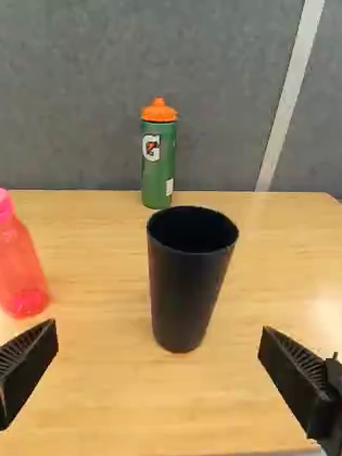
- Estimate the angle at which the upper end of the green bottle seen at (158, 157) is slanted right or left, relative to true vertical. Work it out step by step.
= Ends: upper (160, 98); lower (156, 209)
Axis, lower to upper (right, down, forward): [0.06, -0.87, -0.50]
Up: [0.06, -0.85, -0.53]
Result: 0 degrees
